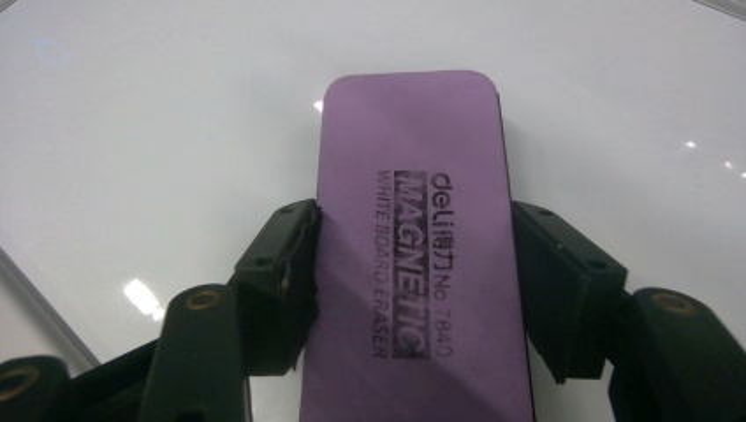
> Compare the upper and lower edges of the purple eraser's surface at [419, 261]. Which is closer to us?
lower
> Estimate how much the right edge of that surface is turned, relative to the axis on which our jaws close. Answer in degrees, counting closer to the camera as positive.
6
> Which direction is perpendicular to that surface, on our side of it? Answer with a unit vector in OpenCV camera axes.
x=-0.10, y=-0.33, z=-0.94
